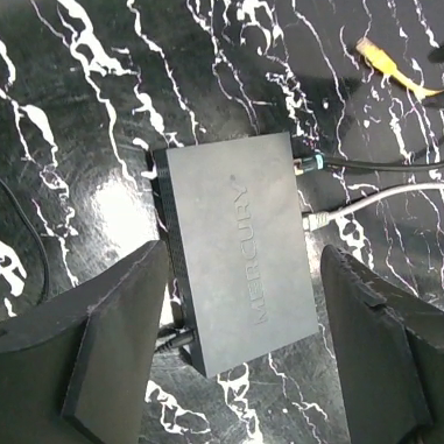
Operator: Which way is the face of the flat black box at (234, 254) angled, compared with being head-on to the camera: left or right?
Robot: Right
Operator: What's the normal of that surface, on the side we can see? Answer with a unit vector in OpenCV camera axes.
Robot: x=0.44, y=0.05, z=-0.89
